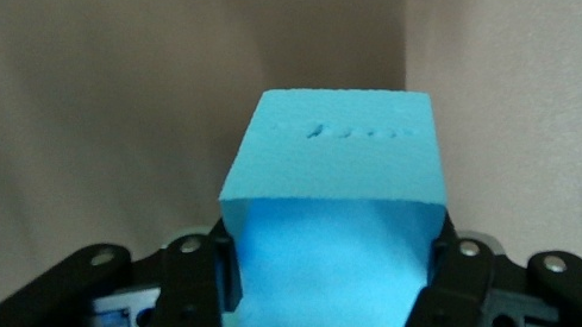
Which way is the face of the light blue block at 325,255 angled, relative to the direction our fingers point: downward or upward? Down
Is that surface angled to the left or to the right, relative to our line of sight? Left
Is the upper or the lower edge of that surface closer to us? Upper
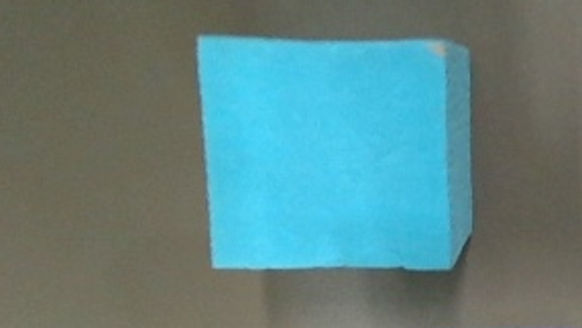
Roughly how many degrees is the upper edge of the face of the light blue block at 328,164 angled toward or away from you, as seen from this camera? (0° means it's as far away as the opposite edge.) Toward by 3°
